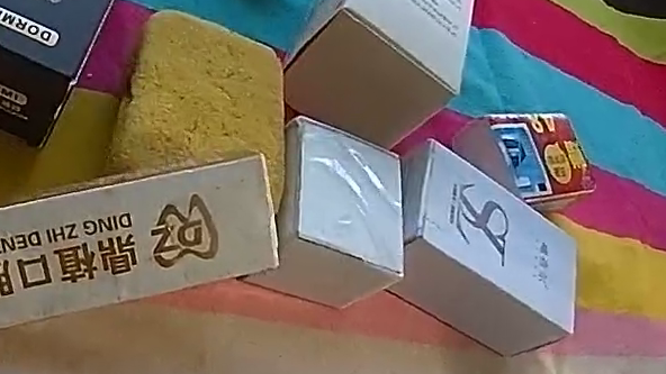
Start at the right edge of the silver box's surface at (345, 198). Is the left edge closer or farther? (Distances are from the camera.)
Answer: Closer.
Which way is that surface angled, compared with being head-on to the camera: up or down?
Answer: Up.
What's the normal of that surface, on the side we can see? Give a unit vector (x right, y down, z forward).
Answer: (0.58, -0.42, -0.70)
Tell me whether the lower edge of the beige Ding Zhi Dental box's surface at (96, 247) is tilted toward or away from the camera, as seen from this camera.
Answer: Away.
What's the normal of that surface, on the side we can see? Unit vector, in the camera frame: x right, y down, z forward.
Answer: (0.39, 0.19, -0.90)
